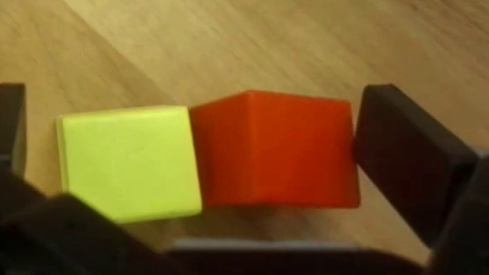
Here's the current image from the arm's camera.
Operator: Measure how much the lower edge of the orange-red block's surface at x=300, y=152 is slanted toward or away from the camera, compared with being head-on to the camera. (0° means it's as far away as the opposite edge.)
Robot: toward the camera by 5 degrees
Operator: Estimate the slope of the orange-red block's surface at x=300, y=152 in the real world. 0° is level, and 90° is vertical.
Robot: 6 degrees
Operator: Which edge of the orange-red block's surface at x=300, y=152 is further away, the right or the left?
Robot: the right edge
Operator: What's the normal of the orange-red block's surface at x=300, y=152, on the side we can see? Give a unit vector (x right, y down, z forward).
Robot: (0.41, -0.09, -0.91)
